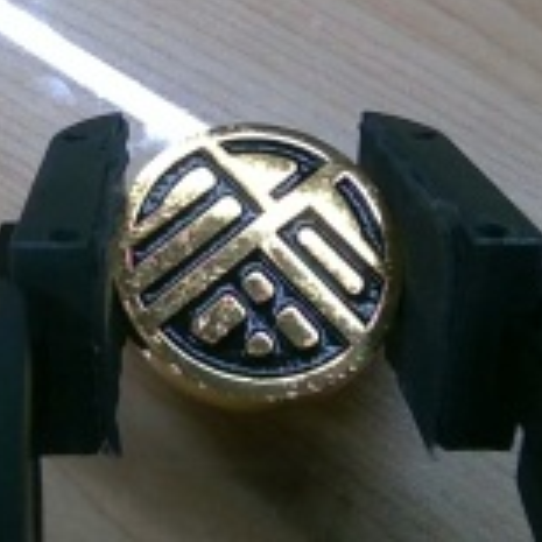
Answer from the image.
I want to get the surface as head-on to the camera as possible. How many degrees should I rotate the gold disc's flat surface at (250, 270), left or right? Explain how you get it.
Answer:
Normal (right, down, forward): (0.05, -0.29, -0.96)
Result: turn it left by 1°
